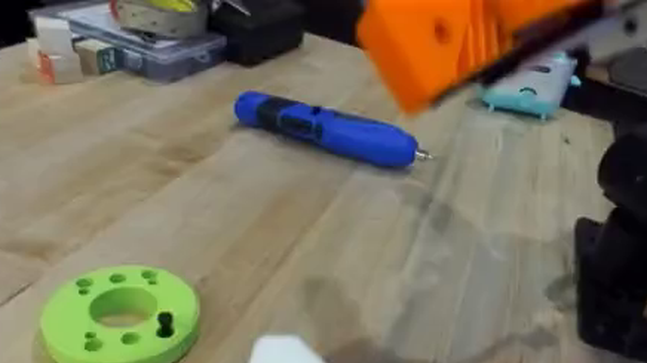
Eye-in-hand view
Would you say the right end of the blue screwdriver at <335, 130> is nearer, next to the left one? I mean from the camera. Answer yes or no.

yes

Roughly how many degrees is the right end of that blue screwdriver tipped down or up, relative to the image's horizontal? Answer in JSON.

{"direction": "down", "degrees": 16}

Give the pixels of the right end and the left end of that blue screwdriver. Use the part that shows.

<429, 157> and <235, 102>

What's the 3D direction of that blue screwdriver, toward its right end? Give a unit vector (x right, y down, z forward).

[0.93, 0.26, -0.25]

